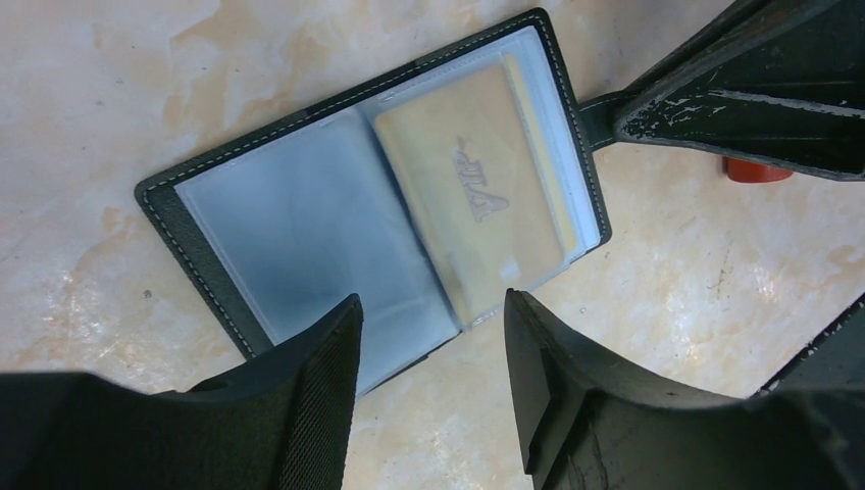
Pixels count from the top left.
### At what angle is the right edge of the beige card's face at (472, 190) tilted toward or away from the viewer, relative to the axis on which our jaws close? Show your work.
Normal (right, down, forward): (0.37, 0.17, -0.92)
Line between the fingertips: (1.00, 0.00, -0.02)
Result: 22° away

